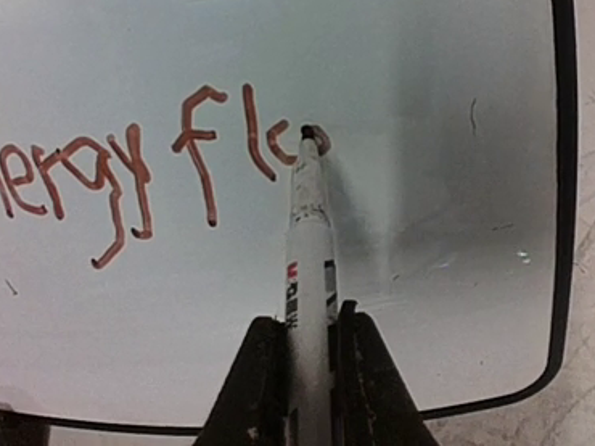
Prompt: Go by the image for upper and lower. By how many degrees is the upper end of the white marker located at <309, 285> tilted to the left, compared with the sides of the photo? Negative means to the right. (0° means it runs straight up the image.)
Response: 1

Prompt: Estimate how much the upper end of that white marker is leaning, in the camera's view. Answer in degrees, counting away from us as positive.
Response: 54

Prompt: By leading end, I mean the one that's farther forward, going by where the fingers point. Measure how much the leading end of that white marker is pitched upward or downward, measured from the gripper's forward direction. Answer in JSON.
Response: {"direction": "down", "degrees": 8}

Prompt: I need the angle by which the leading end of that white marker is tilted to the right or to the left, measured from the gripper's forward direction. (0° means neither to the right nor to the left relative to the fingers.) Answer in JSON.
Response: {"direction": "none", "degrees": 0}

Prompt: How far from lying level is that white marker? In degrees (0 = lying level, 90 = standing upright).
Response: 31°

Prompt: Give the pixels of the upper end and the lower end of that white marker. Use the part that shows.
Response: <308, 126> and <311, 445>

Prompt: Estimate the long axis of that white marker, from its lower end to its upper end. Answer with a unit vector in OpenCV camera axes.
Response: [0.01, -0.58, 0.82]

